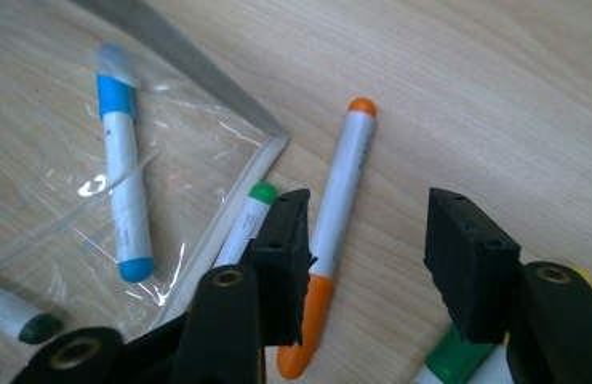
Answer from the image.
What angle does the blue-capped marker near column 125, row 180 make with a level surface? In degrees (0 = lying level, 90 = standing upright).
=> 2 degrees
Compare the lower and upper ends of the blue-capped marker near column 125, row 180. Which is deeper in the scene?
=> upper
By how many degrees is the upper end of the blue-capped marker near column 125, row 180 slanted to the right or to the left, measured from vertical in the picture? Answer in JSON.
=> {"direction": "left", "degrees": 7}
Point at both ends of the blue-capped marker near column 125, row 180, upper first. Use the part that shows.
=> column 111, row 75 and column 138, row 282
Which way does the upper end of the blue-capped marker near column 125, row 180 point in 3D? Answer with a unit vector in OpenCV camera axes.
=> [-0.24, -0.94, 0.26]
